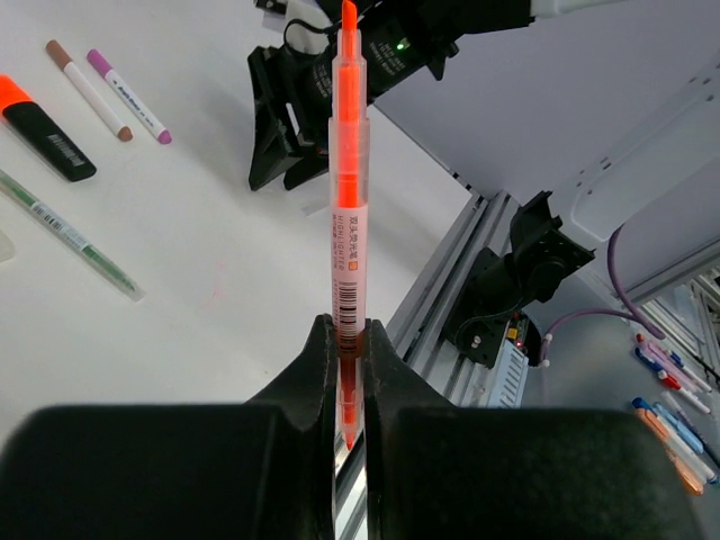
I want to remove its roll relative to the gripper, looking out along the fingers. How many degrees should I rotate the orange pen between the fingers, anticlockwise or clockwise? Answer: 0°
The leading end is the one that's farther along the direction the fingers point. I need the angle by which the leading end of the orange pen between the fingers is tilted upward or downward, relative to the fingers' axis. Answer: upward by 64°
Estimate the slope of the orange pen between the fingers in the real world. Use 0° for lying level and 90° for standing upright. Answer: 51°
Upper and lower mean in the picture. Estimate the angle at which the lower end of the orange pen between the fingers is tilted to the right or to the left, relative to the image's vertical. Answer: 0°
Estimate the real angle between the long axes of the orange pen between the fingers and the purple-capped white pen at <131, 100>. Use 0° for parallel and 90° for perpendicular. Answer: 52°
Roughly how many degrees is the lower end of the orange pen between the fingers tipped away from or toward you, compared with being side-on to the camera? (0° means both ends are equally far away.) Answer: away from me by 23°
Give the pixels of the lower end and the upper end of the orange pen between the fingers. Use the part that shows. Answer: <348, 448> and <351, 0>
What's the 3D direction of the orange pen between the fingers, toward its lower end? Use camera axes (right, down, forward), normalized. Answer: (-0.02, 0.92, 0.39)
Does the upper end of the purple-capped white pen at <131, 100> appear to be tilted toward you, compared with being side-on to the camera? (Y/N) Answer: N
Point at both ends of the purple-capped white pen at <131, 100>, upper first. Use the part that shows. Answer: <89, 51> and <168, 142>
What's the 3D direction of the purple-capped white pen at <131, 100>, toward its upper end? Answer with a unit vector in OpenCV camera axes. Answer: (-0.67, -0.74, 0.12)
